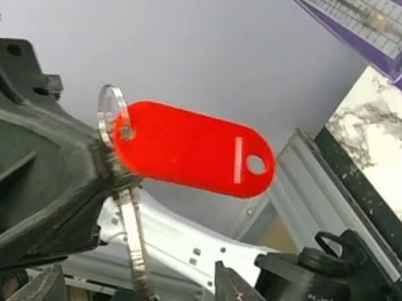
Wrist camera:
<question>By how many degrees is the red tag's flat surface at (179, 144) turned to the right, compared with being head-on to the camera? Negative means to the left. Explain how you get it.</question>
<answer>Normal (right, down, forward): (0.04, -0.38, -0.92)
Result: 0</answer>
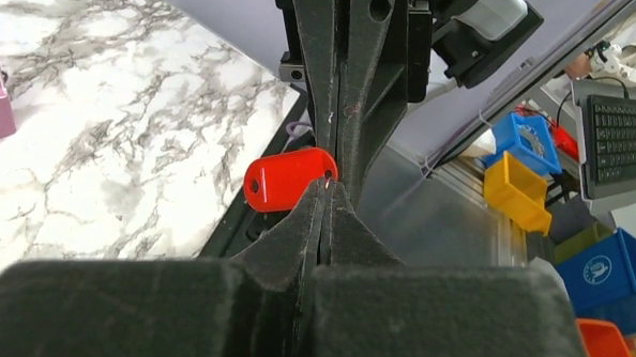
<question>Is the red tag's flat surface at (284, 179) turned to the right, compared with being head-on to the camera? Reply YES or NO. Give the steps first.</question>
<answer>Normal (right, down, forward): (-0.37, 0.19, -0.91)
Result: NO</answer>
